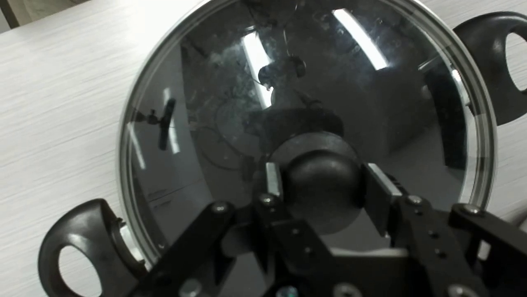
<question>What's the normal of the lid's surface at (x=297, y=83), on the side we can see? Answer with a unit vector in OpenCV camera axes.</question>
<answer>[0.01, 0.14, -0.99]</answer>
